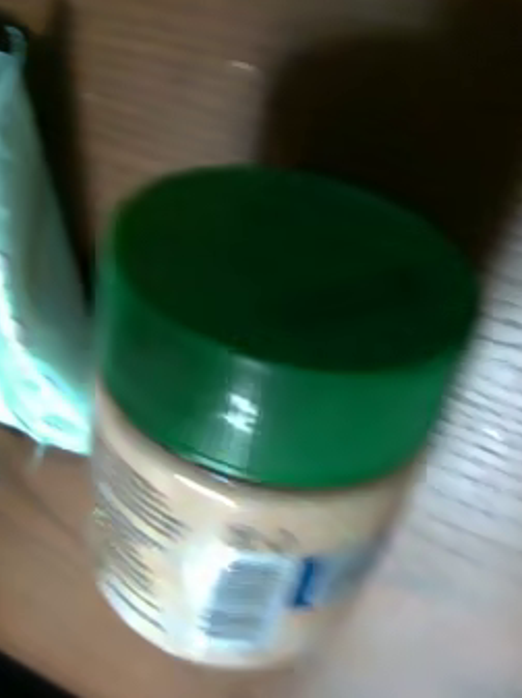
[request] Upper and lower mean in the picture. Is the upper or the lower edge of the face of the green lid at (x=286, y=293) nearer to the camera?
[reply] the lower edge
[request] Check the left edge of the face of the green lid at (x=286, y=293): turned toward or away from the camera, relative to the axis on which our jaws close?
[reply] toward
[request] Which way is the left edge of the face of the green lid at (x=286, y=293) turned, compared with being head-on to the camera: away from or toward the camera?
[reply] toward
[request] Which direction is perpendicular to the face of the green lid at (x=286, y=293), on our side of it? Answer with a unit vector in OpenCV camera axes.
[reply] [0.12, -0.66, -0.74]
